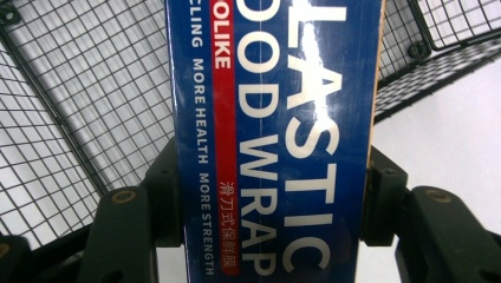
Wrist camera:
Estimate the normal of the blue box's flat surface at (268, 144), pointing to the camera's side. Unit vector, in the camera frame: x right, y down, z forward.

(0.04, 0.25, -0.97)

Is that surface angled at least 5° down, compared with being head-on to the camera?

Yes

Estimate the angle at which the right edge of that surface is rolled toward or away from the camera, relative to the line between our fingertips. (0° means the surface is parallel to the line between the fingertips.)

Away from the camera by 2°

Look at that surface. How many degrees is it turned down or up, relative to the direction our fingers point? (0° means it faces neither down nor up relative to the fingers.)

Up by 4°

